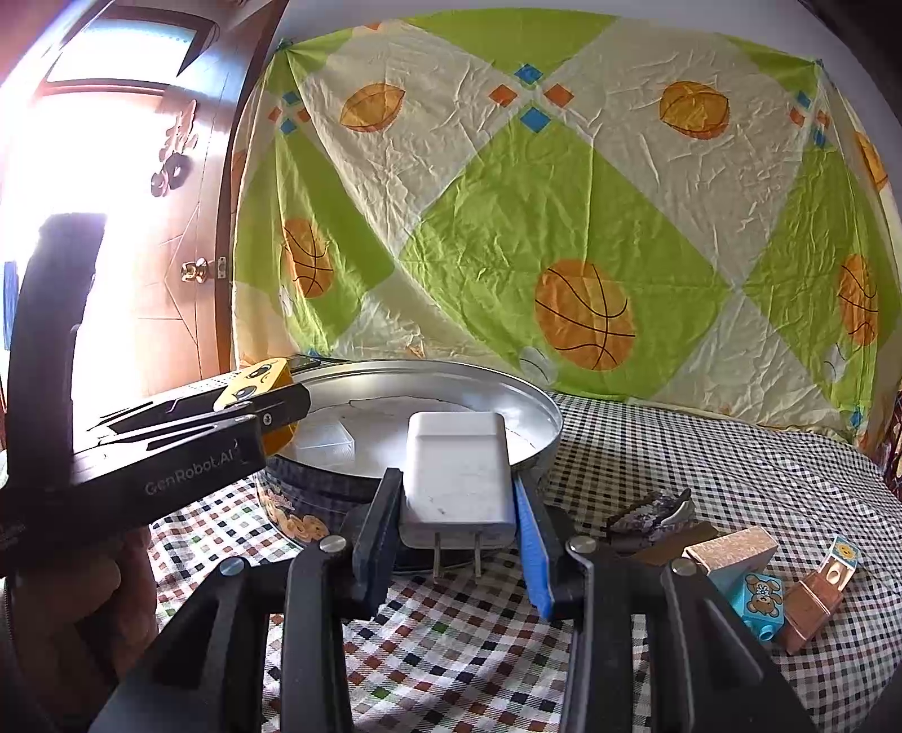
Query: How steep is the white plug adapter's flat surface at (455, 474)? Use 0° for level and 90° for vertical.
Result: 27 degrees
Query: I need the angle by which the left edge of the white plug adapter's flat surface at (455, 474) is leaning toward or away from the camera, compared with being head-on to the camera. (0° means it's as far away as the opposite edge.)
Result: 0 degrees
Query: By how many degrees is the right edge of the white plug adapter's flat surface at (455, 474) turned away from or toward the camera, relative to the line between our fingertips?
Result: 0 degrees
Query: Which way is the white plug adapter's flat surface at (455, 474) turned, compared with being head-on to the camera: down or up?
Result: up
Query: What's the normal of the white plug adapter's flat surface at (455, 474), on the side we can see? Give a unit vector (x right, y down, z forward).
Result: [-0.01, -0.76, -0.65]
